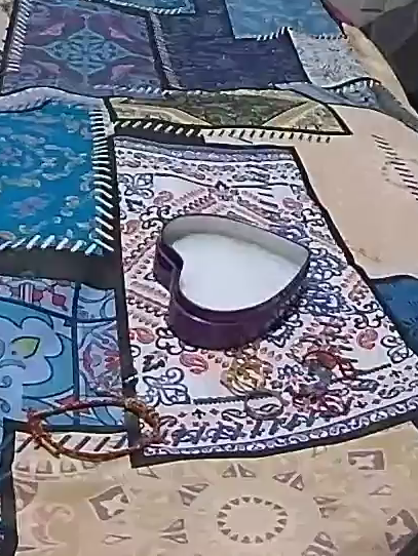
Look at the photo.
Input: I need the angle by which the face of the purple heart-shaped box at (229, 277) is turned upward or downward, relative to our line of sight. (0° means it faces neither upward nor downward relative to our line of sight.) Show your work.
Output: Normal (right, down, forward): x=0.12, y=-0.74, z=-0.66
Result: Upward by 49 degrees
